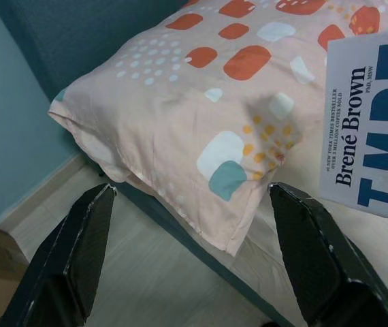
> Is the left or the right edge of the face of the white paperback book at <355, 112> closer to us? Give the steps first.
Normal (right, down, forward): x=-0.79, y=0.31, z=-0.53
Result: The right edge
